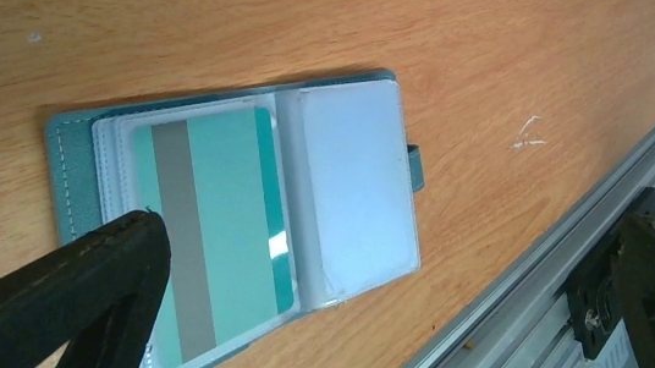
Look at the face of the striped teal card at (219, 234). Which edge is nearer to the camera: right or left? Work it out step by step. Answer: Normal (right, down, forward): x=0.59, y=0.11, z=-0.80
Result: the left edge
